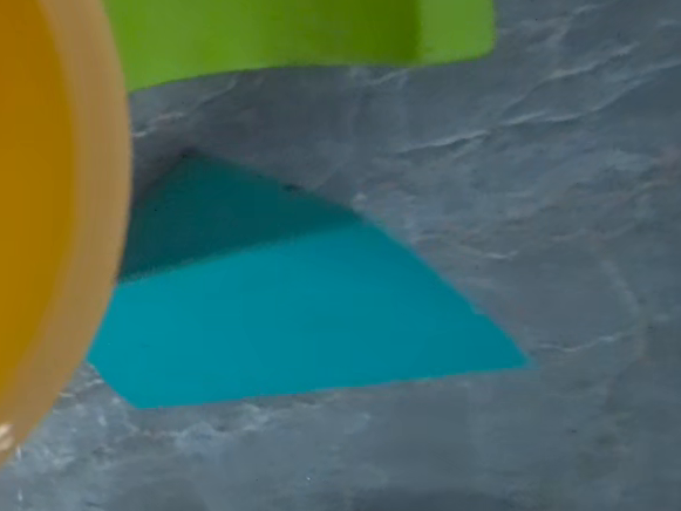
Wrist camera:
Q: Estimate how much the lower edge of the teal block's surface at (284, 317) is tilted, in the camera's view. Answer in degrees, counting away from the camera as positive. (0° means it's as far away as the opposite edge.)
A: 51
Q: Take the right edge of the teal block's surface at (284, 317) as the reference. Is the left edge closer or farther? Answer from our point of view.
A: Farther
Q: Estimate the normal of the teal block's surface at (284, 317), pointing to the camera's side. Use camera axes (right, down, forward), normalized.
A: x=-0.10, y=0.73, z=-0.68
